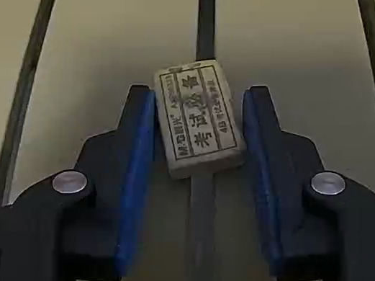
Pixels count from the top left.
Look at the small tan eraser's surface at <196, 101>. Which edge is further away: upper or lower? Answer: Upper.
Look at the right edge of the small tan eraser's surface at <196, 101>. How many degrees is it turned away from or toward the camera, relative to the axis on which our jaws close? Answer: Toward by 3°.
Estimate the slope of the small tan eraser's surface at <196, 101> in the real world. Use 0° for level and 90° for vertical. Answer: 3°.
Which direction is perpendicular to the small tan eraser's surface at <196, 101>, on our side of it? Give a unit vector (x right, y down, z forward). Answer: (-0.06, -0.29, -0.95)
